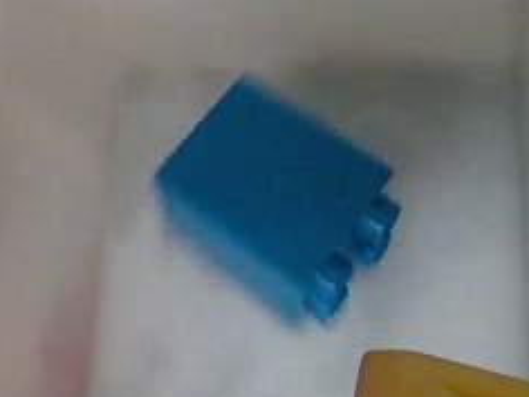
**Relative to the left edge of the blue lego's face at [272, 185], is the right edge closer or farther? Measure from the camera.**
closer

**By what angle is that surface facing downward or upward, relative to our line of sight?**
10° up

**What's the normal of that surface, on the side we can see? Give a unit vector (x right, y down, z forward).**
[-0.16, -0.16, -0.97]

